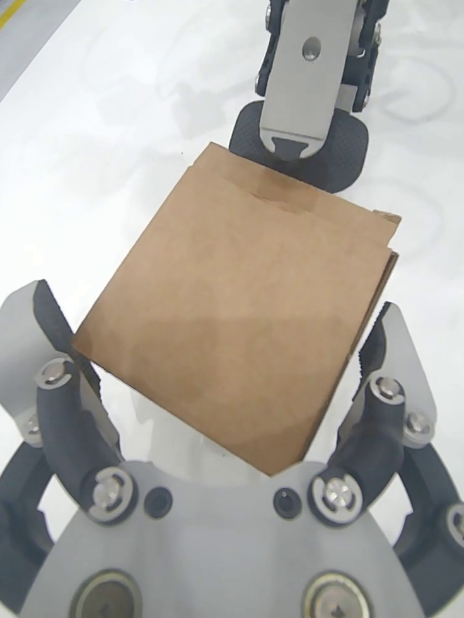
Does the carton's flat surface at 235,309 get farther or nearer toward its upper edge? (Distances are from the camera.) Farther.
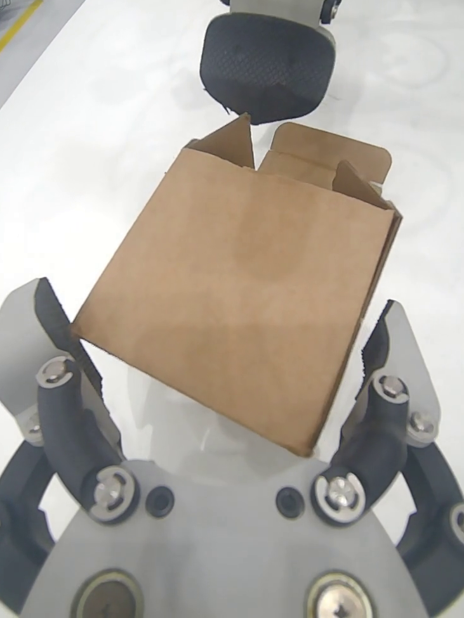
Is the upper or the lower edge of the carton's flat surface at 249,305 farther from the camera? The upper edge.
